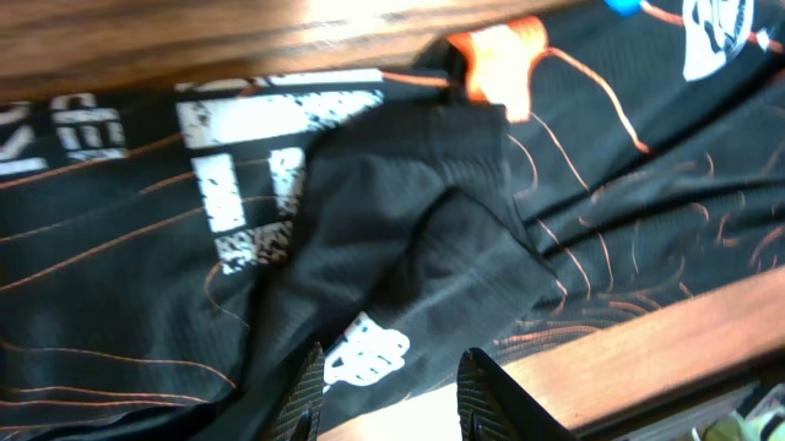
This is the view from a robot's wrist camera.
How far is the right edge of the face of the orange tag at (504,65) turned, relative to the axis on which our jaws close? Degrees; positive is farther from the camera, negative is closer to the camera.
23
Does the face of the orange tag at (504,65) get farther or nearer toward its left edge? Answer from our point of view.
nearer
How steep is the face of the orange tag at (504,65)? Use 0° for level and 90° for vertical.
16°
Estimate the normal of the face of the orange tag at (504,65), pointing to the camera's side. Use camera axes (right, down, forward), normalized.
[0.39, 0.34, -0.86]
